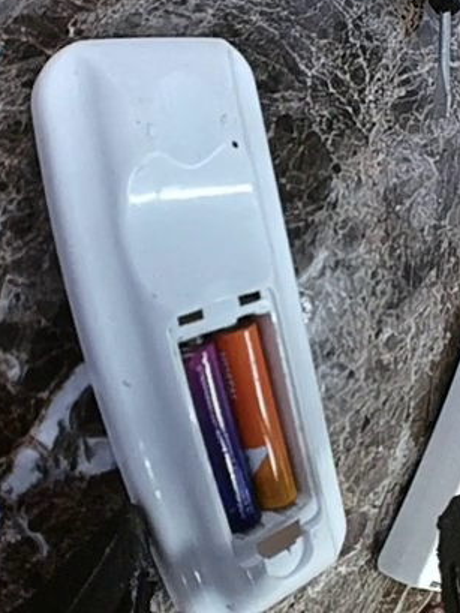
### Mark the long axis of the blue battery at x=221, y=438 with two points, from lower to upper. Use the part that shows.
x=248, y=531 and x=197, y=345

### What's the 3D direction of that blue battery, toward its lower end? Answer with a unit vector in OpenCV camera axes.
[0.21, 0.96, 0.20]

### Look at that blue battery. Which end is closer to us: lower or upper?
The upper end

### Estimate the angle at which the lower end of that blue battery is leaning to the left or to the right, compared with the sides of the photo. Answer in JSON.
{"direction": "right", "degrees": 15}

